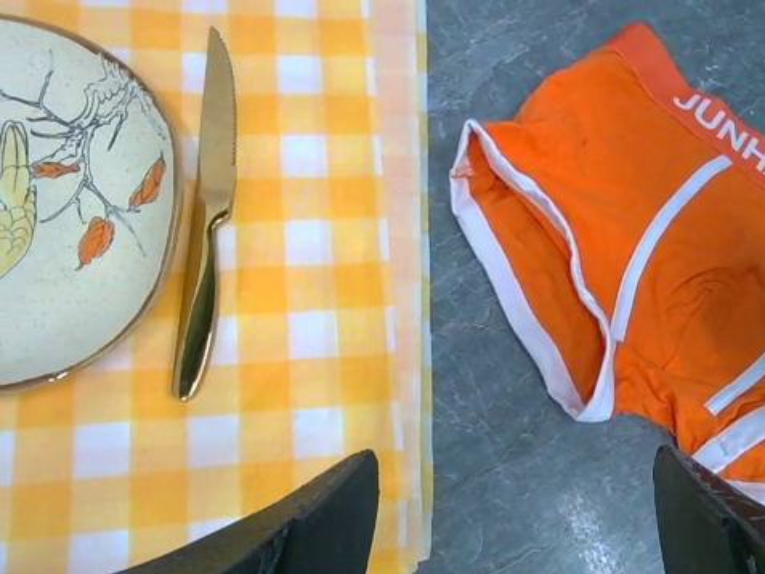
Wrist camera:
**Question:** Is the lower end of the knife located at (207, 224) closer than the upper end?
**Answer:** yes

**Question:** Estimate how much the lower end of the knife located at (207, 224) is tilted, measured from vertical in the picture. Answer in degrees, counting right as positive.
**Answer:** -6

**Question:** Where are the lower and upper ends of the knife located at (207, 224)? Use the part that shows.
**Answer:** (189, 400) and (228, 32)

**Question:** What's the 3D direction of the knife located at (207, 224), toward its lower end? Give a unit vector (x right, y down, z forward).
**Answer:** x=-0.05, y=0.93, z=-0.35

